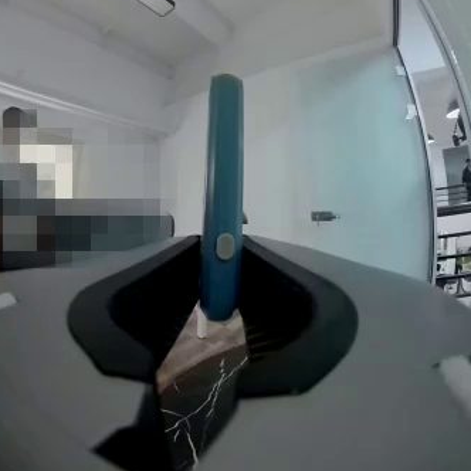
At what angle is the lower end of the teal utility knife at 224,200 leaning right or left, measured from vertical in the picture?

left by 2 degrees

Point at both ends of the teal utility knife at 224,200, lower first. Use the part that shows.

219,339 and 228,74

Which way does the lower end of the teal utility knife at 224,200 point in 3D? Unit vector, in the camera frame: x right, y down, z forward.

x=-0.03, y=0.98, z=0.21

